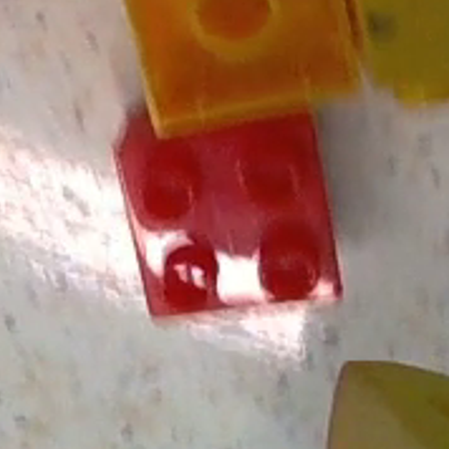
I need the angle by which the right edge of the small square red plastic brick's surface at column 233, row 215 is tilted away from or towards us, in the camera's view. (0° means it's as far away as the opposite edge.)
Away from us by 2 deg
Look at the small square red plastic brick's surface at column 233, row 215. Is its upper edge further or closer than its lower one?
Closer
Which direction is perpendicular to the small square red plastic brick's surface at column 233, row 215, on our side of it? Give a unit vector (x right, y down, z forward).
x=0.02, y=0.32, z=-0.95
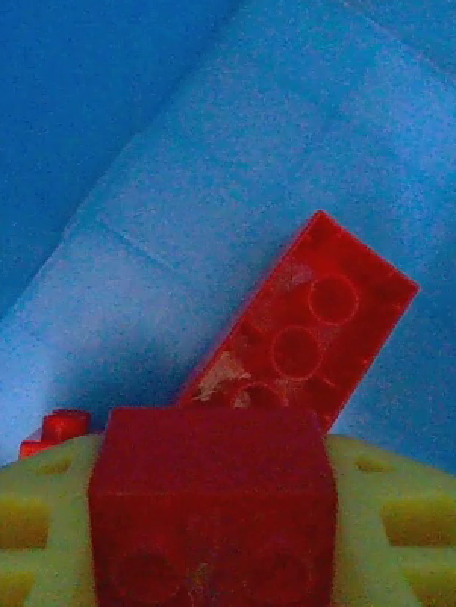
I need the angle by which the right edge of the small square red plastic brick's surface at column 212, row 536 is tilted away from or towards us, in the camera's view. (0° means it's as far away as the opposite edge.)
Away from us by 1 deg
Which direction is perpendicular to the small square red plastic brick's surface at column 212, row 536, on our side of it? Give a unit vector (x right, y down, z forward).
x=0.04, y=0.21, z=-0.98
